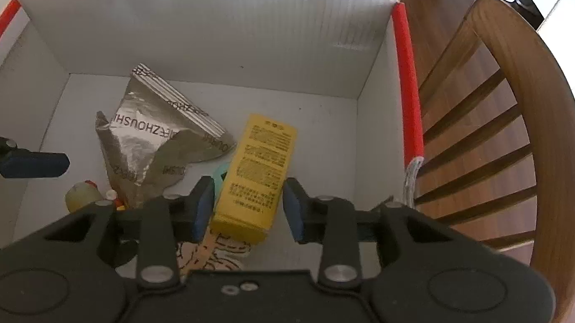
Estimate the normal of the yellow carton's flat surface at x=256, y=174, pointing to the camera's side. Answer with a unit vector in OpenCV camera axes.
[0.18, -0.38, -0.91]

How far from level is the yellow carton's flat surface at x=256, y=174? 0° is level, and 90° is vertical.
8 degrees

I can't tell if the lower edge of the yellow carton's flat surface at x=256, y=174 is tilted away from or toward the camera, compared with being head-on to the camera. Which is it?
Toward

